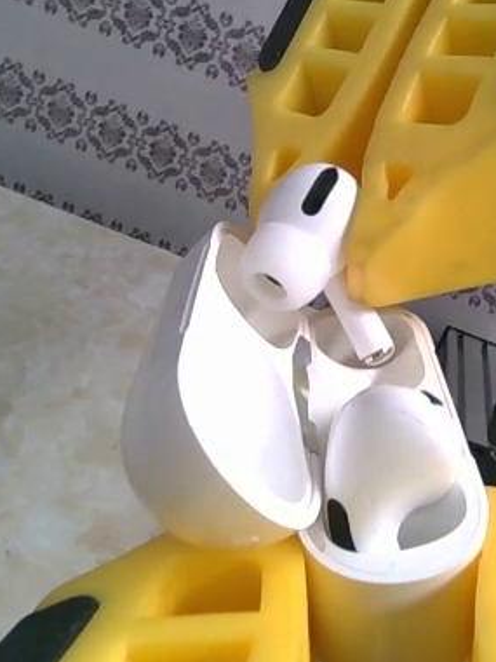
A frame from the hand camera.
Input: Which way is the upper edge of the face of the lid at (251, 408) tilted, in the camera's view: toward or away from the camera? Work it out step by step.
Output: Normal (right, down, forward): [0.72, -0.58, -0.37]
Result: away from the camera
